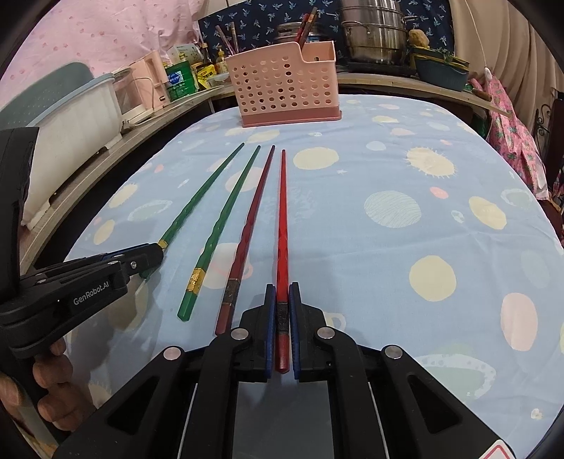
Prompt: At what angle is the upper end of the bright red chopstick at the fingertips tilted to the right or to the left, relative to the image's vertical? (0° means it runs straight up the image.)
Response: 0 deg

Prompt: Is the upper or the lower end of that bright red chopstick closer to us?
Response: Lower

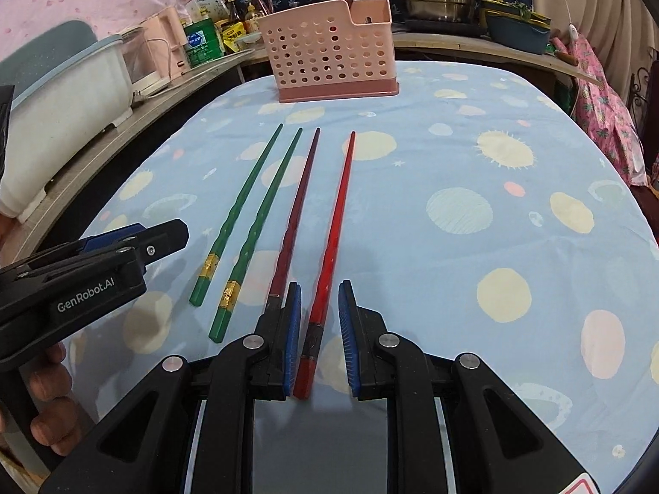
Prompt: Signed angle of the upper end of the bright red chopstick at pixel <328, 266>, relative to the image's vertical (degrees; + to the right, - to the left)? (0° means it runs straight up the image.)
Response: 11

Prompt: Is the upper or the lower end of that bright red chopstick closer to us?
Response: Lower

